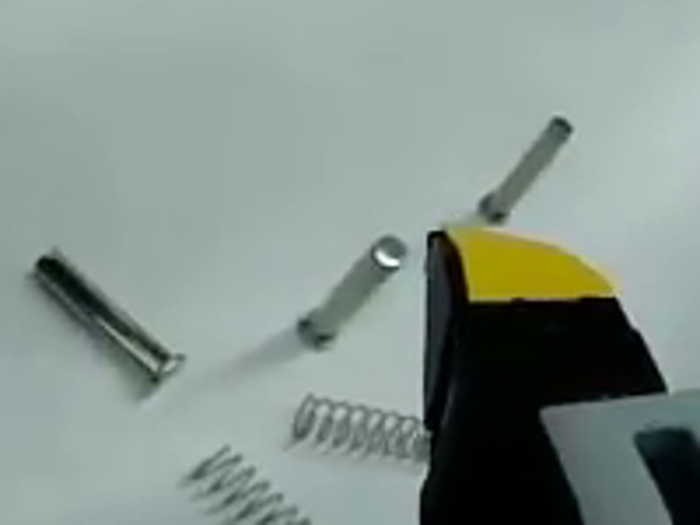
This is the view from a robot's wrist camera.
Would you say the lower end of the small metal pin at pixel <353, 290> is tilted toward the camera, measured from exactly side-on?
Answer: No.
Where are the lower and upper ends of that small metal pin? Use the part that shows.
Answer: <305, 339> and <399, 239>
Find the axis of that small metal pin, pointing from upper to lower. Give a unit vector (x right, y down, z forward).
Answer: (-0.41, 0.50, 0.76)
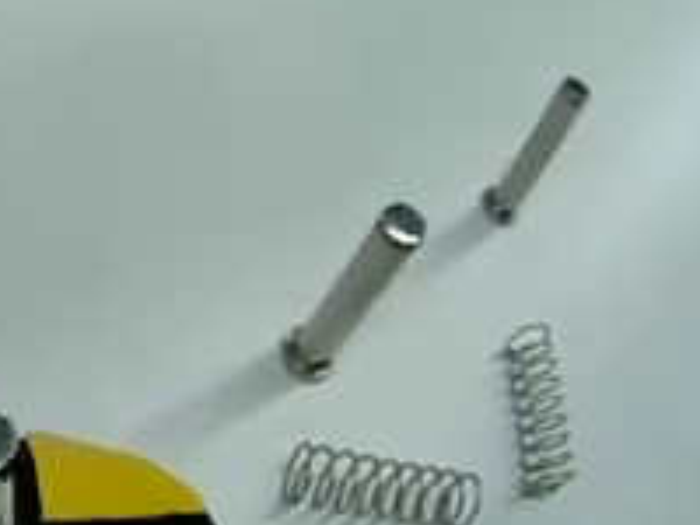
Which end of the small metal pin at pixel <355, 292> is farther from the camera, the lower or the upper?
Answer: Lower.
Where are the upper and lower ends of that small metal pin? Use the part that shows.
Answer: <414, 209> and <291, 372>
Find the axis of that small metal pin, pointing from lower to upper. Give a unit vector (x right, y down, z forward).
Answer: (0.41, -0.58, -0.71)
